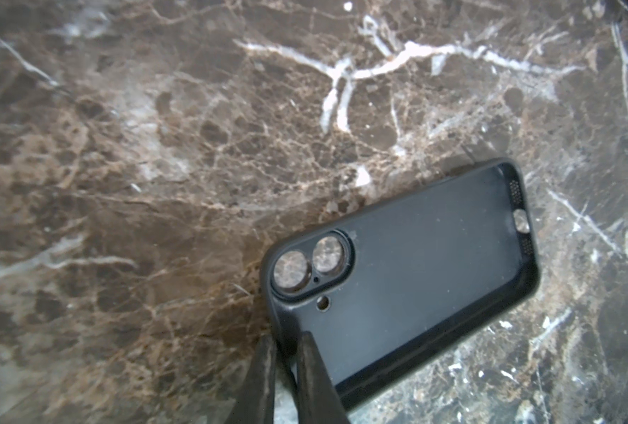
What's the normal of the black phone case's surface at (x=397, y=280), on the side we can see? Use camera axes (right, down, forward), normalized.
x=0.35, y=-0.01, z=-0.94
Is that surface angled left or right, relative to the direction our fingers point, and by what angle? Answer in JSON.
{"direction": "right", "degrees": 15}
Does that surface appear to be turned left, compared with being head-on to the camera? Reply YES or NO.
NO
